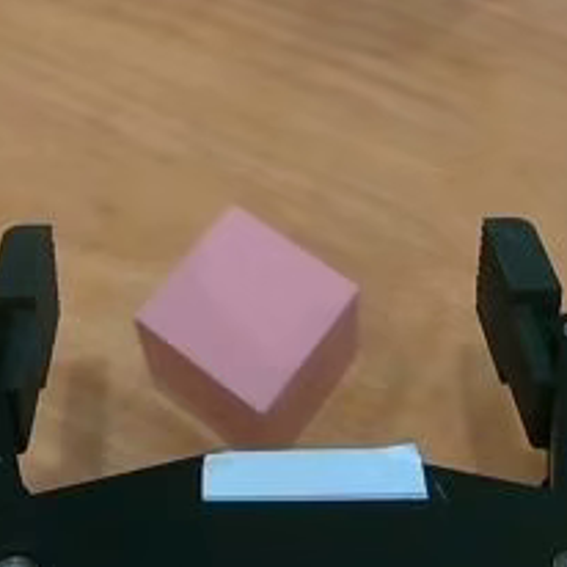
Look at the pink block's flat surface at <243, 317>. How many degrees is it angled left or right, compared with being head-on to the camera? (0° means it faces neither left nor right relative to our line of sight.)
3 degrees left
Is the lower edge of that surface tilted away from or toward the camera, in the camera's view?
toward the camera
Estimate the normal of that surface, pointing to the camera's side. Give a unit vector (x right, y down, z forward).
(-0.02, -0.46, -0.89)
